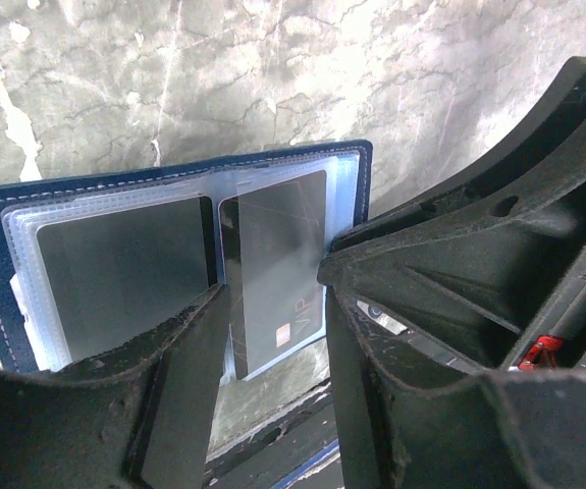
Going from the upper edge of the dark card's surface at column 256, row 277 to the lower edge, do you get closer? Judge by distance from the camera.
no

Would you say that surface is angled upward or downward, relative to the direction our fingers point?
up

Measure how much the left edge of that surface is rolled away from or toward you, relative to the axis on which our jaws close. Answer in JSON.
{"direction": "toward", "degrees": 36}

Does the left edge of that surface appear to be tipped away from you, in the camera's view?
no

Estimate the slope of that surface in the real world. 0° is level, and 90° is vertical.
1°

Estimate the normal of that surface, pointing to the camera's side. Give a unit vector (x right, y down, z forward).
x=0.58, y=0.36, z=-0.73

